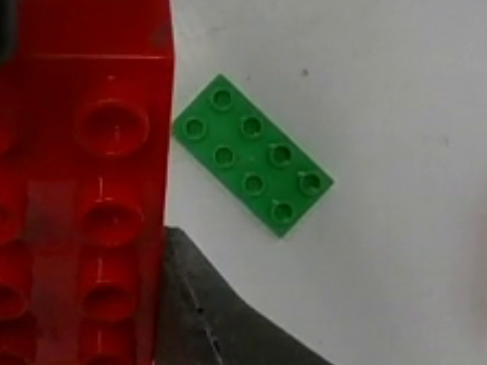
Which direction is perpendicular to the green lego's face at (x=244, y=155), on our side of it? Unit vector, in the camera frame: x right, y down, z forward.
(0.18, 0.00, -0.98)

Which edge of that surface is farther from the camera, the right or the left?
right

